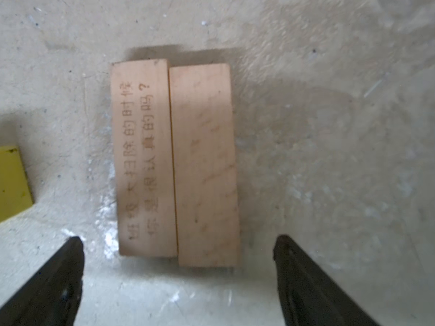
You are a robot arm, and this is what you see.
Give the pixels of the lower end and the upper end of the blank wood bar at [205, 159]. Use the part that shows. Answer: [210, 266] and [201, 65]
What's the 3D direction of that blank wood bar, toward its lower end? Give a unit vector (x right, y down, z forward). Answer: x=0.03, y=0.98, z=0.18
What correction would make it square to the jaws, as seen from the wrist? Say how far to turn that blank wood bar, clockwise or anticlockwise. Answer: turn it clockwise by 3 deg
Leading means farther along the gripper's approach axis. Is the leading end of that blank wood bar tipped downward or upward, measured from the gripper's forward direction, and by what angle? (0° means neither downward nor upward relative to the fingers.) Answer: up by 62 deg
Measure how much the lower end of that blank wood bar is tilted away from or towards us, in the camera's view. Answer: away by 11 deg
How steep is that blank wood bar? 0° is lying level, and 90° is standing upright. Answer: 0 deg
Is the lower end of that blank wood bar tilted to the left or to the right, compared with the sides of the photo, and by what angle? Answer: right by 2 deg
